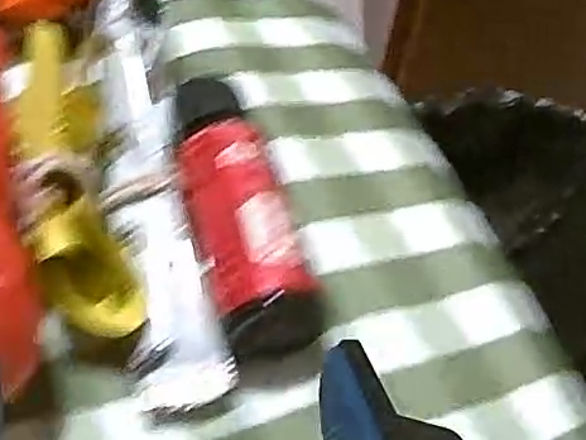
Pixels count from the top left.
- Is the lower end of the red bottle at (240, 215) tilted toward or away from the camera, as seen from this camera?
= toward the camera
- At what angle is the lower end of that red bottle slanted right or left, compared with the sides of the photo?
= right by 18 deg
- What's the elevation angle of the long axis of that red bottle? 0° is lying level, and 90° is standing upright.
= 2 deg
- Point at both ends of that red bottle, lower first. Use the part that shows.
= (283, 353) and (195, 77)
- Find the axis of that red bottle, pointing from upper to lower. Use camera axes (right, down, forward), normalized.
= [0.28, 0.76, -0.58]
